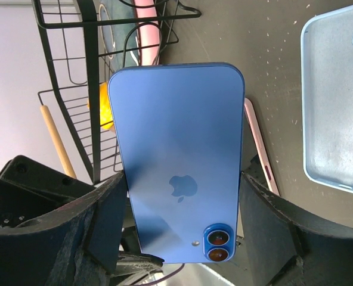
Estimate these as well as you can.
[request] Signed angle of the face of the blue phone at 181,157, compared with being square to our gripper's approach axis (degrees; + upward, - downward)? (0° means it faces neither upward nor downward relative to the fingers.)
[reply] 24
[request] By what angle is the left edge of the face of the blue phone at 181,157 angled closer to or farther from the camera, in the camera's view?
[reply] farther by 2°
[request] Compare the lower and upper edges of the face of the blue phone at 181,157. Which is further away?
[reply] lower
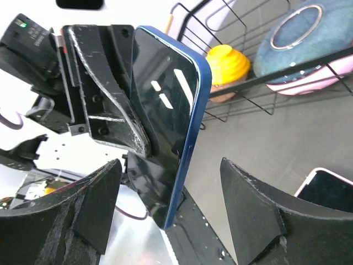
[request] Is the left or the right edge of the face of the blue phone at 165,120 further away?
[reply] left
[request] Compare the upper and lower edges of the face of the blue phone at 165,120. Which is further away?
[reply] lower
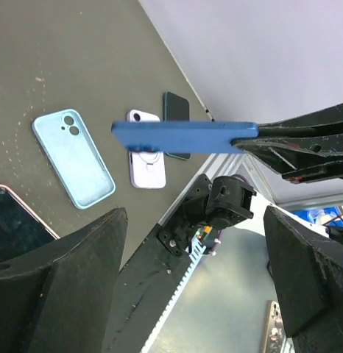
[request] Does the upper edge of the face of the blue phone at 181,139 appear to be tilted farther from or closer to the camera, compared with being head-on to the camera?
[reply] closer
